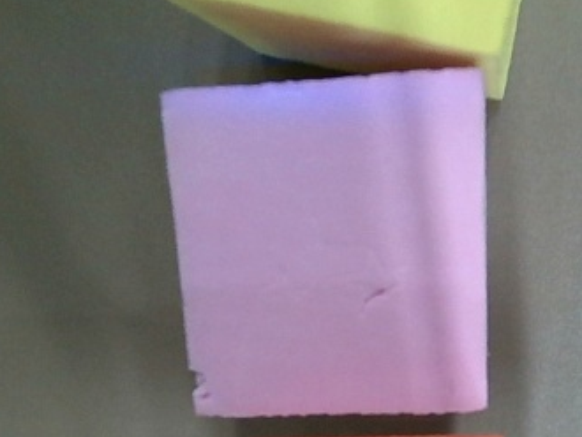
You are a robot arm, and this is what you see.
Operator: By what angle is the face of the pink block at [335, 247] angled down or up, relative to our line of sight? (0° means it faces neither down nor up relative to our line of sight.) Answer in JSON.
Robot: {"direction": "down", "degrees": 4}
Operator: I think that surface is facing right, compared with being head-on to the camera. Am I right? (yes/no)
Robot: no
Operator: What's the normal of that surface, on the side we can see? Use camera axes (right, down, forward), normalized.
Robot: (-0.26, 0.04, -0.97)
